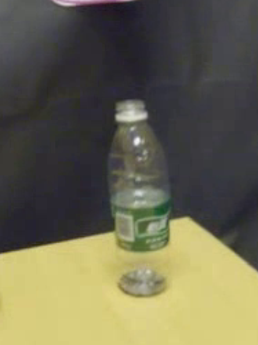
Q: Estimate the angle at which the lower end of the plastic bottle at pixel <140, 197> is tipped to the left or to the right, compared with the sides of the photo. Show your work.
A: Ends: lower <142, 296>; upper <130, 99>
Result: 3° right
